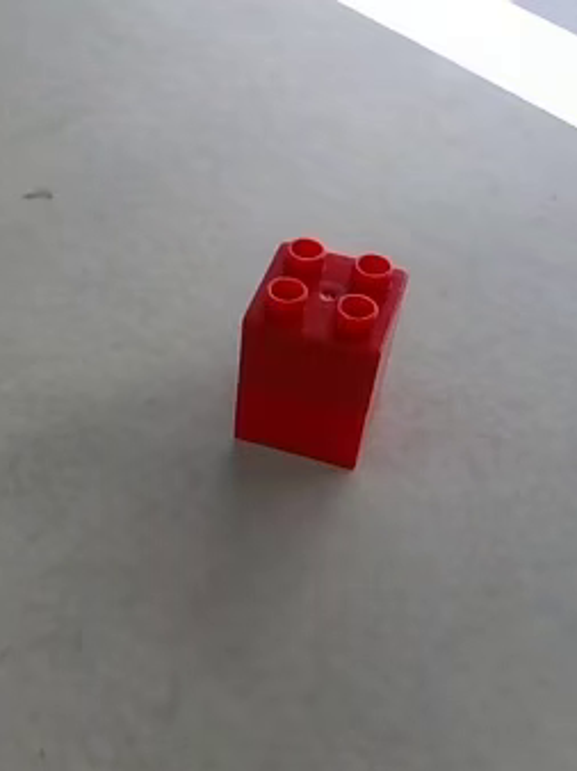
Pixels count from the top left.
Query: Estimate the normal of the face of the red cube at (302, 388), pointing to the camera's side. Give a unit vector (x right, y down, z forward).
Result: x=-0.28, y=0.59, z=-0.76
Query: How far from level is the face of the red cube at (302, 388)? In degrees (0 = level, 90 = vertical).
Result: 86°.
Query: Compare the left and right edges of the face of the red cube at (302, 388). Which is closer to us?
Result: Right.
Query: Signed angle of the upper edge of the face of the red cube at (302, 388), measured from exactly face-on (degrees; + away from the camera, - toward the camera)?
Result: -38
